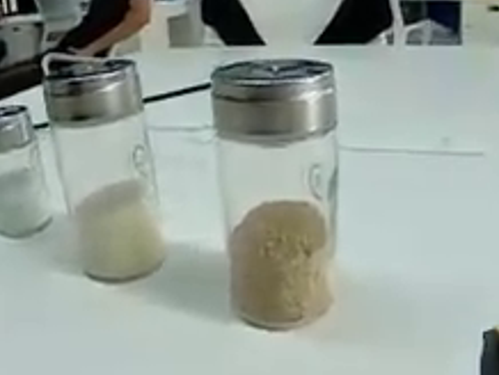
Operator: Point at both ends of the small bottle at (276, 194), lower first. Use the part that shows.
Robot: (279, 328) and (270, 59)
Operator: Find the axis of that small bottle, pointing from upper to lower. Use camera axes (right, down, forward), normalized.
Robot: (0.05, 0.91, 0.40)
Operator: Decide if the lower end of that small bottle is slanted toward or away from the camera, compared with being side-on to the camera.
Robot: away from the camera
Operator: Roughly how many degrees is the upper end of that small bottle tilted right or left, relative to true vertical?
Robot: right by 1°
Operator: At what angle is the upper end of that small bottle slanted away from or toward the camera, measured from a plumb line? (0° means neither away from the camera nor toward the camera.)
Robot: away from the camera by 1°
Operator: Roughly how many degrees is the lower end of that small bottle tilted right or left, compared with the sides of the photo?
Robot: right by 2°
